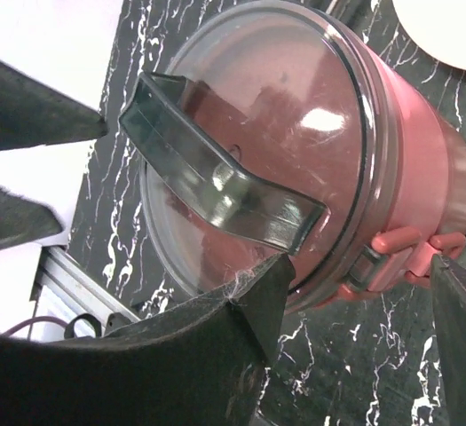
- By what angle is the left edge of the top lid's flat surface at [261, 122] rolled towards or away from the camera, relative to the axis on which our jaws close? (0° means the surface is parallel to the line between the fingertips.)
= Away from the camera by 28 degrees.
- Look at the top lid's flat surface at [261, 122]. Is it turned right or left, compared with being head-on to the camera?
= Left.
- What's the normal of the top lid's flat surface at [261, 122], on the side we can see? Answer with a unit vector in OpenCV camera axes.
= x=-0.73, y=-0.06, z=-0.68
